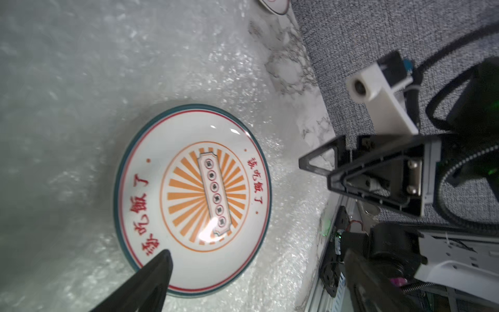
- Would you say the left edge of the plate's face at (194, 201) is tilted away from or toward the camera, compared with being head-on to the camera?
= Toward the camera.
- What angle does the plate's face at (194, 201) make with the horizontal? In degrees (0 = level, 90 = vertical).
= 0°.
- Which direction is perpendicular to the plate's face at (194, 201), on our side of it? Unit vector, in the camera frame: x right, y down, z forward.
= [0.70, -0.15, -0.70]
